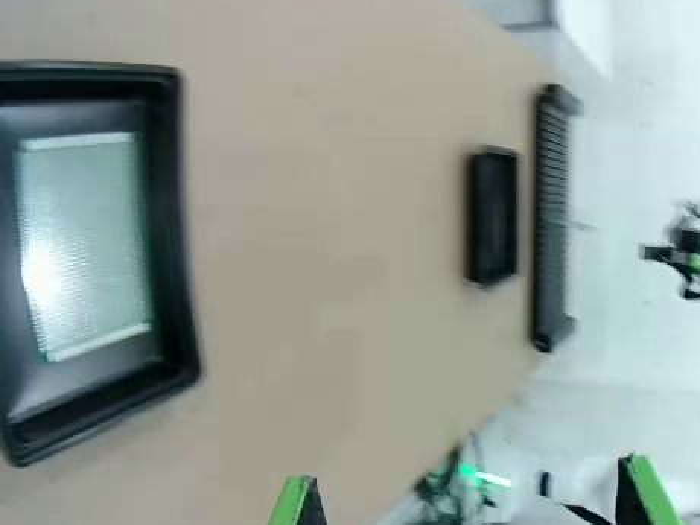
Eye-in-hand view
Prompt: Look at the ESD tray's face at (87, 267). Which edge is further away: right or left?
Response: The right edge

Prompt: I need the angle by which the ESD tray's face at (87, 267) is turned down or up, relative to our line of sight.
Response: Down by 2°

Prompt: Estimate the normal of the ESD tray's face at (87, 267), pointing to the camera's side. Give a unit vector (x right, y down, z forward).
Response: [0.80, 0.03, -0.60]

